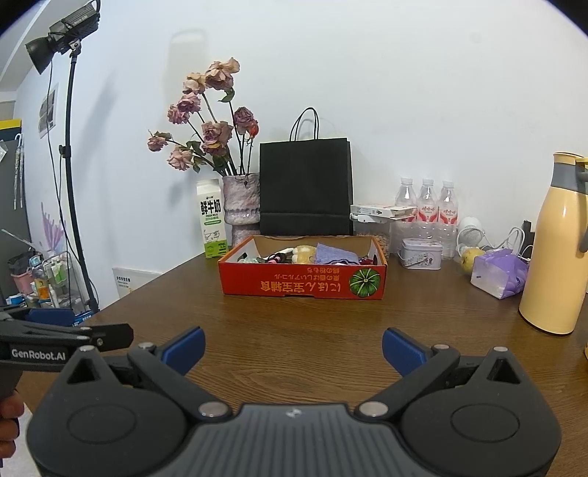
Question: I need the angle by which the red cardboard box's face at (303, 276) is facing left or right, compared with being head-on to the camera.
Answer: 9° left

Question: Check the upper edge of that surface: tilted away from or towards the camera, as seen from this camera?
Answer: towards

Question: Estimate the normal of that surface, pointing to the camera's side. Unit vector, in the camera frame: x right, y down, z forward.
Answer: x=-0.16, y=0.30, z=-0.94

